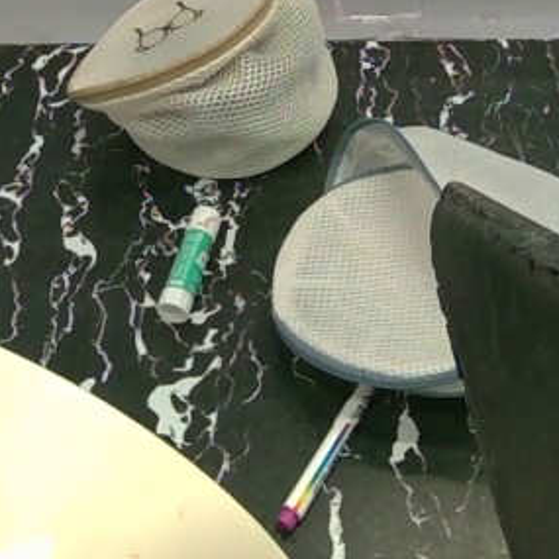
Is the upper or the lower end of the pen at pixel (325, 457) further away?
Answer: The upper end.
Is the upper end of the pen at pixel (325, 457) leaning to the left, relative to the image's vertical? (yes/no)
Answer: No.
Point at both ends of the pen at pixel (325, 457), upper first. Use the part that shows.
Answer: (368, 383) and (280, 534)
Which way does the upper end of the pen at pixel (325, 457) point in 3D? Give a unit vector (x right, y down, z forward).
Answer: [0.51, -0.68, 0.53]
